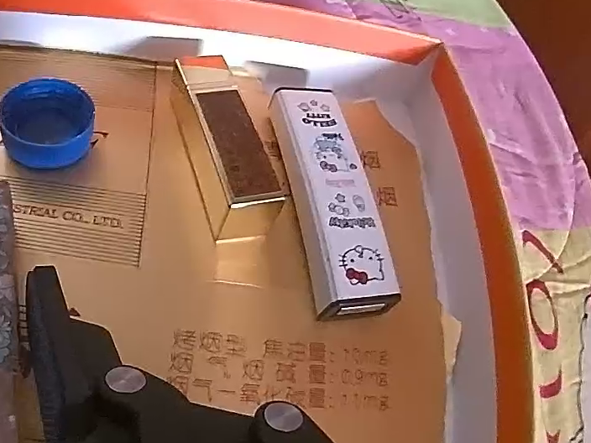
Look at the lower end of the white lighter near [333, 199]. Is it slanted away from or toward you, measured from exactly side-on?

Toward me

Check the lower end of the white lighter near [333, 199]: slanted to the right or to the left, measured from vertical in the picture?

To the right

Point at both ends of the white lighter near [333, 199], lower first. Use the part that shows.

[359, 320] and [296, 81]

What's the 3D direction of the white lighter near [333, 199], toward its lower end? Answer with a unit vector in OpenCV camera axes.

(0.21, 0.86, -0.47)

